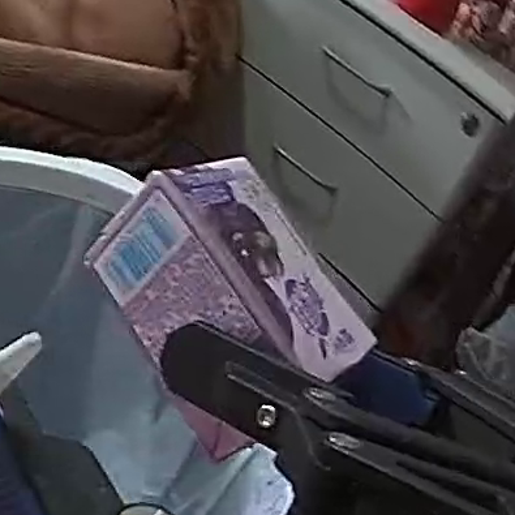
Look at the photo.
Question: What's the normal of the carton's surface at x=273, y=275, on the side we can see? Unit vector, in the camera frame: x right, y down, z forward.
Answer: x=0.69, y=-0.58, z=-0.43

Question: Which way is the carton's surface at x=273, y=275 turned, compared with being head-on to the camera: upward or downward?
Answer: up

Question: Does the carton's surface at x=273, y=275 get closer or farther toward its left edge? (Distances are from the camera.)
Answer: closer

